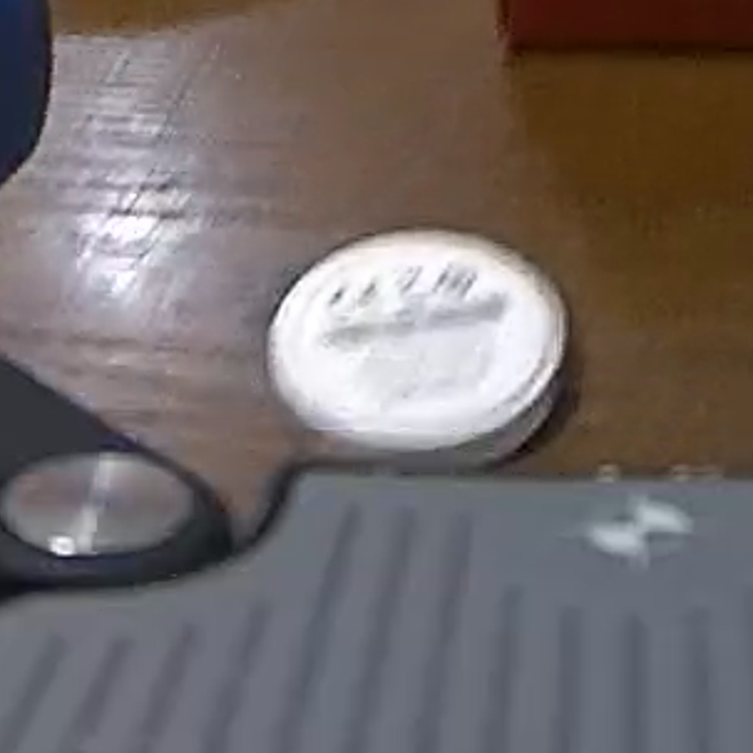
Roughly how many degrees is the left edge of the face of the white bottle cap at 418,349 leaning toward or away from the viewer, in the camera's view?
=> away by 4°
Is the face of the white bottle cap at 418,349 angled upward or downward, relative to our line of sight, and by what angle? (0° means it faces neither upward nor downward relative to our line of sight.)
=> up by 40°
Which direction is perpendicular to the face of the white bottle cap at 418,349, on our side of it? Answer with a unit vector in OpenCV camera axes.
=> x=-0.07, y=-0.63, z=-0.77
